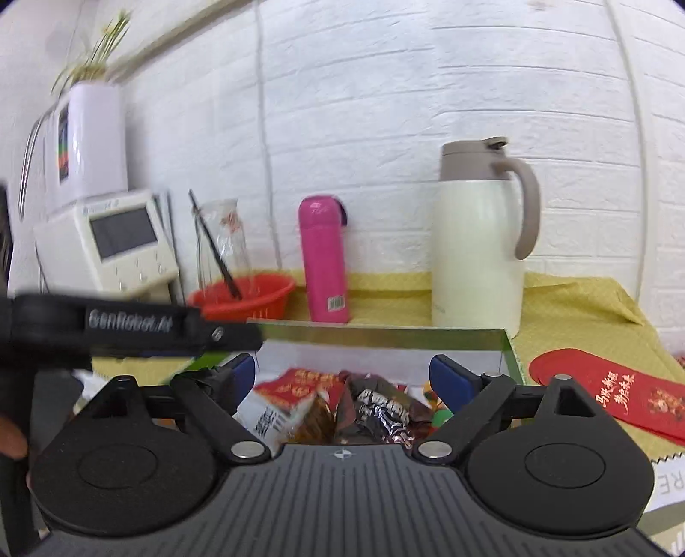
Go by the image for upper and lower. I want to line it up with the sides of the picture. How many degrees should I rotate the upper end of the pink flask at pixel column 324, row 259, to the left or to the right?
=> Turn it to the right by 4 deg
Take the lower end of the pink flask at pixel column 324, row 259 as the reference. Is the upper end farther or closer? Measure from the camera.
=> Closer
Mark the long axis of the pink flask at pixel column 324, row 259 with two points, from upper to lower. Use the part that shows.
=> column 320, row 195 and column 329, row 324
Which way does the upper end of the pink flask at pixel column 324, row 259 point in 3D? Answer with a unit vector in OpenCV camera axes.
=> (-0.06, -0.98, -0.20)
